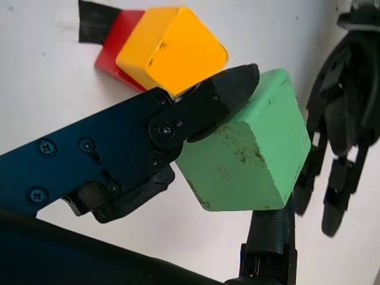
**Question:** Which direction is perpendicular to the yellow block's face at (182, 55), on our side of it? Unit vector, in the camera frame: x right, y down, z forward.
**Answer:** (0.46, 0.21, -0.86)

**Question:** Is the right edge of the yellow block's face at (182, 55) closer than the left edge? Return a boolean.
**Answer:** false

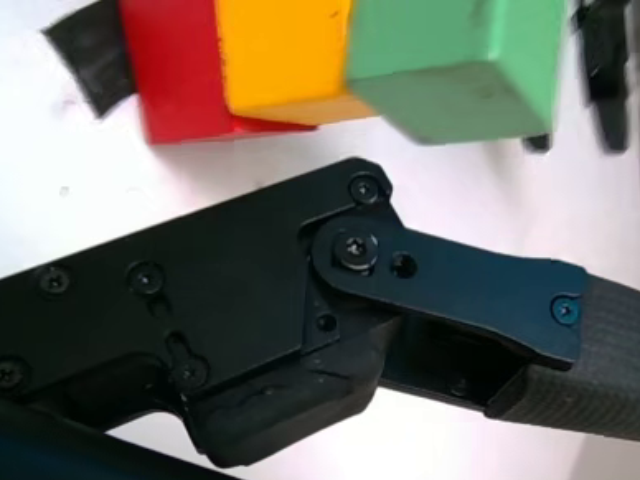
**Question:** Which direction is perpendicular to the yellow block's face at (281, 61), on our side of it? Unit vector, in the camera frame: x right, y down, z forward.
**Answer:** (-0.60, 0.14, -0.79)

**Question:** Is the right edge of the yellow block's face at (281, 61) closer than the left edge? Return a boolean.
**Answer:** true

